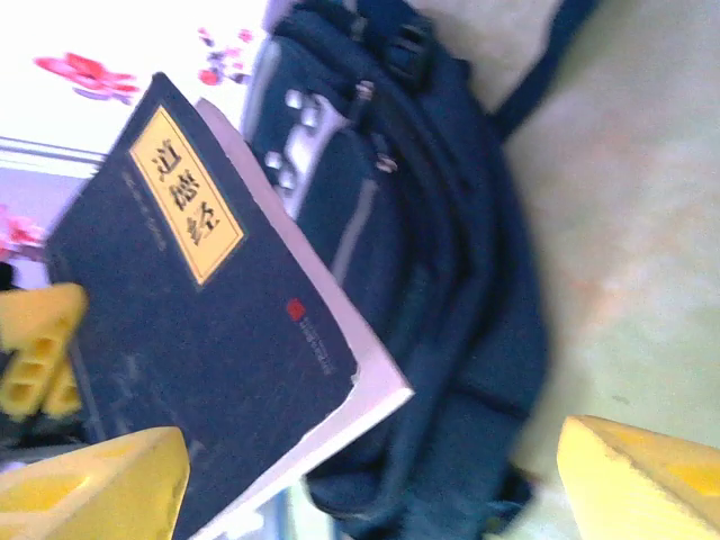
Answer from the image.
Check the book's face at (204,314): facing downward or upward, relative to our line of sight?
upward
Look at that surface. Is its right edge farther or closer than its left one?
closer
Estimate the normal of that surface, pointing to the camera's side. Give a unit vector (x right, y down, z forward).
x=-0.48, y=-0.18, z=-0.86
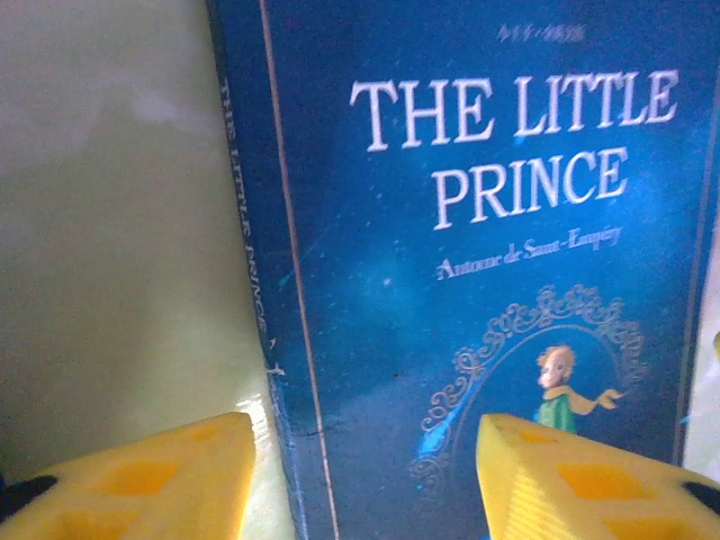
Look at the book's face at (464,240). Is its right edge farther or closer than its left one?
farther
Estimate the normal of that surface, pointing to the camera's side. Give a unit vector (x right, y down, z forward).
x=0.40, y=0.21, z=-0.89
